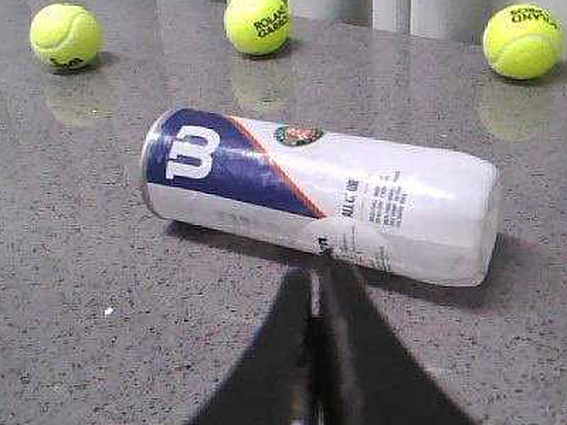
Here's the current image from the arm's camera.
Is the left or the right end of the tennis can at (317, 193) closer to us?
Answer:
right
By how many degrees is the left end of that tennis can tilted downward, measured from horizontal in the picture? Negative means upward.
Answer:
-13
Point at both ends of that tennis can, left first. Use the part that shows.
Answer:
(142, 153) and (496, 234)
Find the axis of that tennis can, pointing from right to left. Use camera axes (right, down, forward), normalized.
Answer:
(-0.89, -0.22, 0.40)
